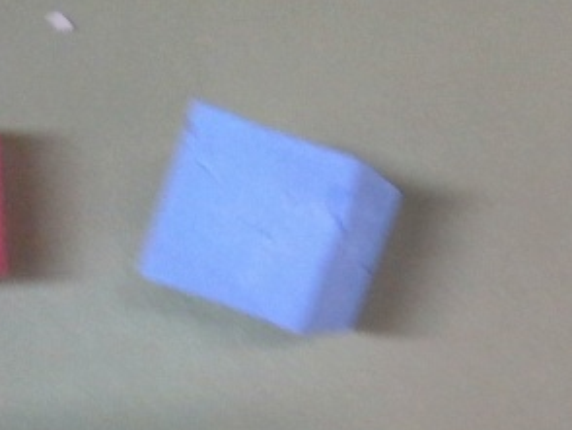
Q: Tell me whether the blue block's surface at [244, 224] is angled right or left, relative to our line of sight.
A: left
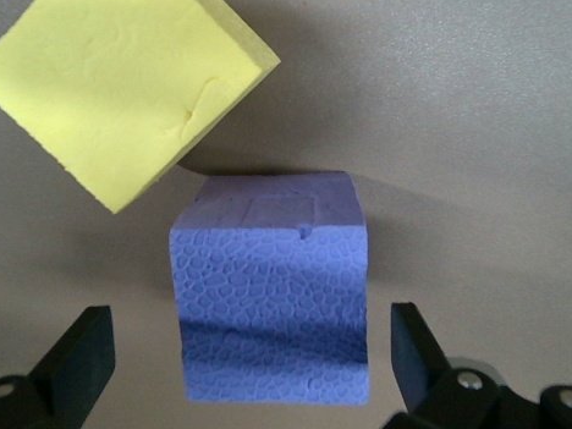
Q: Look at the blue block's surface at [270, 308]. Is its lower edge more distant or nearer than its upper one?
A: more distant
